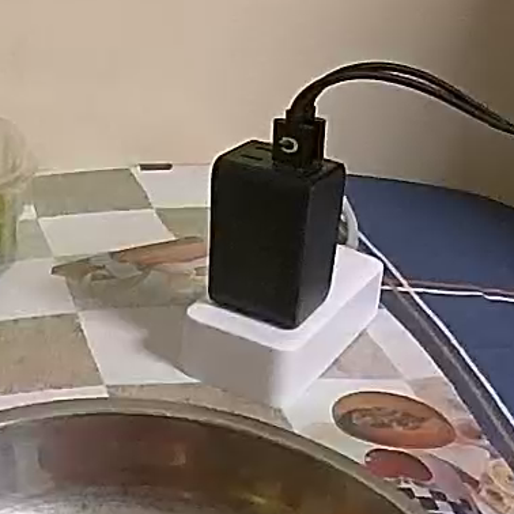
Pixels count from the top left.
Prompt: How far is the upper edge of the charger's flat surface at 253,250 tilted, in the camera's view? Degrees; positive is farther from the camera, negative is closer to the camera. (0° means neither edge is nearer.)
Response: -23

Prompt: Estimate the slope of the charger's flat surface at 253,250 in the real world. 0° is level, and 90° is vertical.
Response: 89 deg.

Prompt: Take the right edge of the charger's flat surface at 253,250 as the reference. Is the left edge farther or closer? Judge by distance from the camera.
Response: Farther.

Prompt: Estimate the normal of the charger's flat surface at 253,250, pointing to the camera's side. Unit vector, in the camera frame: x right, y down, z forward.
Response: x=-0.39, y=0.37, z=-0.85

